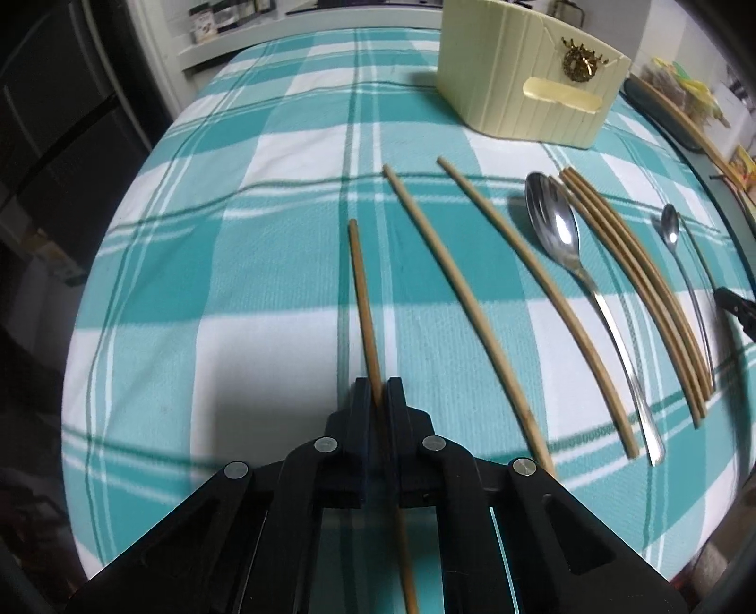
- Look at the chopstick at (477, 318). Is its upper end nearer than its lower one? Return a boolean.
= false
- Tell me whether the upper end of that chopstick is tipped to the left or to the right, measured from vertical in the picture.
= left
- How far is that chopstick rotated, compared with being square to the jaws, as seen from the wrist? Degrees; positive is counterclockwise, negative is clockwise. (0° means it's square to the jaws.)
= 27
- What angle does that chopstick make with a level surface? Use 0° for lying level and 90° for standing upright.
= 1 degree
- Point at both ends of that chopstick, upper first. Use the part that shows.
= (383, 165) and (550, 479)
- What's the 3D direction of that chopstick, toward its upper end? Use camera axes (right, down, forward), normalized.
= [-0.38, -0.85, 0.38]
